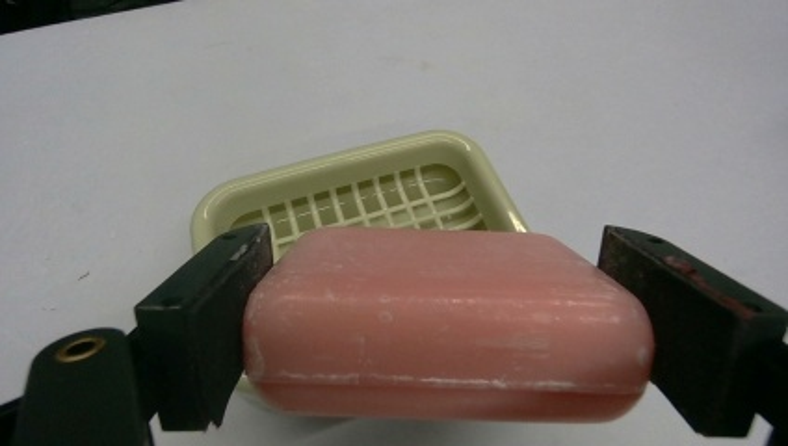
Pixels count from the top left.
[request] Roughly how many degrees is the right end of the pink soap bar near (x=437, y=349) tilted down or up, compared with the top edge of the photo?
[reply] Up by 1 degree
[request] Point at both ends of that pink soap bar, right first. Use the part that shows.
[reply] (x=653, y=345) and (x=241, y=352)
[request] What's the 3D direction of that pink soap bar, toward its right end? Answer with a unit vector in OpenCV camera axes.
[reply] [1.00, -0.01, 0.01]
